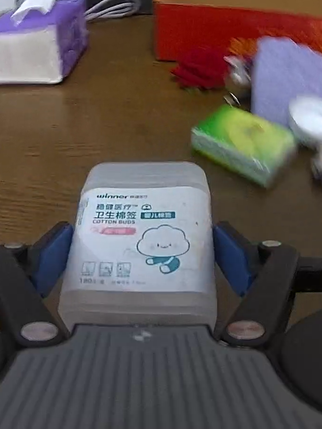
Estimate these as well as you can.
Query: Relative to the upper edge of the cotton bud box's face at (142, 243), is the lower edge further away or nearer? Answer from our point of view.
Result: Nearer
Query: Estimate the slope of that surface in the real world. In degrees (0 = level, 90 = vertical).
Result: 7 degrees
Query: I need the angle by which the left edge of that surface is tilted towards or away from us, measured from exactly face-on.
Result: Away from us by 6 degrees
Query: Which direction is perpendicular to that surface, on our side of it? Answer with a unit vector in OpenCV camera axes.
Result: (-0.04, -0.60, -0.80)
